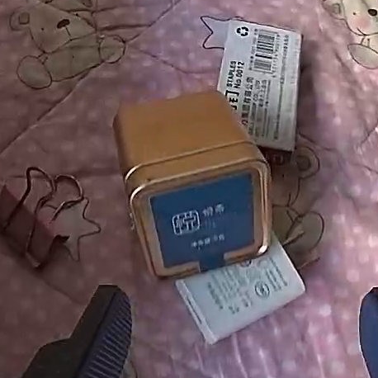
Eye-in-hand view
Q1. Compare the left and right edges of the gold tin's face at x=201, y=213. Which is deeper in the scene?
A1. Right.

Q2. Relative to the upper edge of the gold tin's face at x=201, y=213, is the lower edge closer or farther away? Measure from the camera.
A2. Farther away.

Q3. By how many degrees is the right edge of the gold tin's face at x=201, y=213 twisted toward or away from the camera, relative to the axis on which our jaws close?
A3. 17 deg away.

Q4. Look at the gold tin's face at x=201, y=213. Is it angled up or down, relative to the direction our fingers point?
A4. Down.

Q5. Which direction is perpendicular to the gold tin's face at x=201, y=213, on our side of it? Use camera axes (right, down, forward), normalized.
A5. x=0.21, y=0.59, z=-0.78

